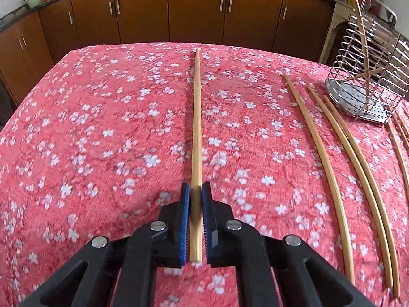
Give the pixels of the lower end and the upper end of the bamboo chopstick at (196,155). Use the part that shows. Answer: (196,262) and (197,48)
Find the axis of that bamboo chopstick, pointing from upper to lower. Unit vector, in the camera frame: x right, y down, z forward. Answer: x=0.02, y=0.82, z=-0.57
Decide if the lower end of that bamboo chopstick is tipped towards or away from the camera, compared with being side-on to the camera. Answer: towards the camera
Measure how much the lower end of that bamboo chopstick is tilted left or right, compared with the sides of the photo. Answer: 0°
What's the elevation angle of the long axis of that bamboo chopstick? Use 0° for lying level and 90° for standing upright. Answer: 0°
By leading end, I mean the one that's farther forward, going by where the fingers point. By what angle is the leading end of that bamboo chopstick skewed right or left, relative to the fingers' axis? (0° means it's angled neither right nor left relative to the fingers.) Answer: 1° right
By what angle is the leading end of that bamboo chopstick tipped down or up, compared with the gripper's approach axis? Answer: 36° up
